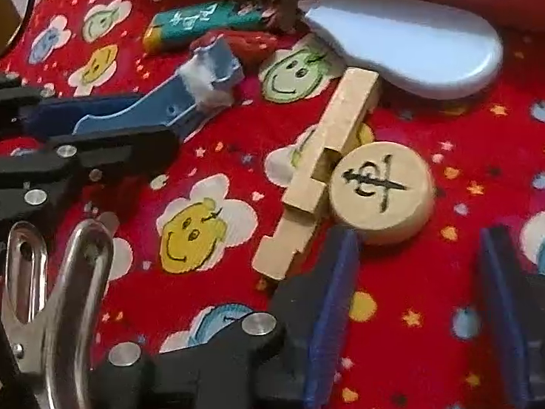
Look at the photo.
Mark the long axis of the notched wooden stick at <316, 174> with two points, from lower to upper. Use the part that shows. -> <270, 281> and <365, 68>
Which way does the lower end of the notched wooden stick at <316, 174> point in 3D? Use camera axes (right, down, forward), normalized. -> (-0.42, 0.89, -0.19)
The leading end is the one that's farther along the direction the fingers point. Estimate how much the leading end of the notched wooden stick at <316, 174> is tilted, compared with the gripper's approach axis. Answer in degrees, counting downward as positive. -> -46
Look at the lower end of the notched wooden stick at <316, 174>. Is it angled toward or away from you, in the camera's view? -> Toward.
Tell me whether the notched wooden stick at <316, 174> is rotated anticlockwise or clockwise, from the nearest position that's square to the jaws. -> Clockwise.
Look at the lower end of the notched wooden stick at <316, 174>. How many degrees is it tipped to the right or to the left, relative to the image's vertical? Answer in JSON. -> {"direction": "left", "degrees": 24}
